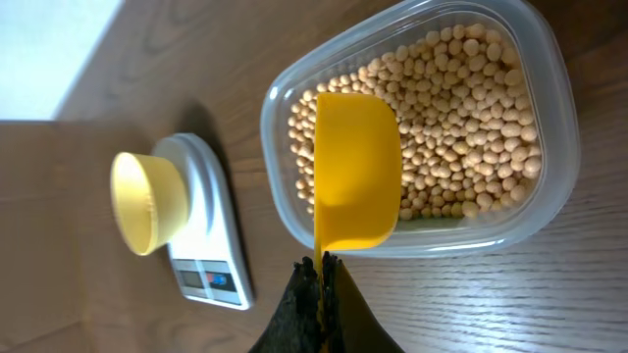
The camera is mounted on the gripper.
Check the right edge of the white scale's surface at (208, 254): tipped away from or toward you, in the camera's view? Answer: Toward
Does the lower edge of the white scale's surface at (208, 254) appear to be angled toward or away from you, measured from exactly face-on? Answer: Away
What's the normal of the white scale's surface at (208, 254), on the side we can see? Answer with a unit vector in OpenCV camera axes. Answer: x=-0.61, y=0.24, z=-0.75
